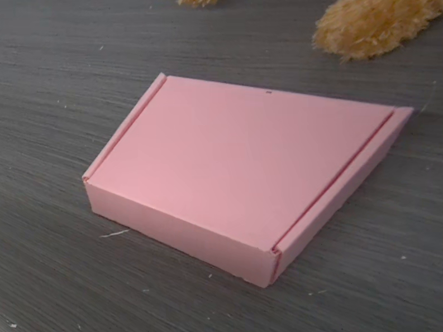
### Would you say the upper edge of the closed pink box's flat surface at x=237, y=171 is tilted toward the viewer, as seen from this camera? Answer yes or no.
No

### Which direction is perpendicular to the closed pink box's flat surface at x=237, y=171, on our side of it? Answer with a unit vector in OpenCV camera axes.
(-0.06, -0.62, -0.78)

